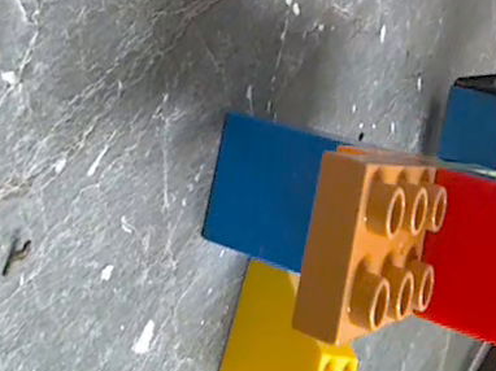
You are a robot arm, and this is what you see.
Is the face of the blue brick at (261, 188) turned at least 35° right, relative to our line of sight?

No

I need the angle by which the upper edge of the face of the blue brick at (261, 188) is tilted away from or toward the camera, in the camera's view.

Toward by 2°

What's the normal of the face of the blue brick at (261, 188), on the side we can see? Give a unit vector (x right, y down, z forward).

(-0.27, 0.03, -0.96)

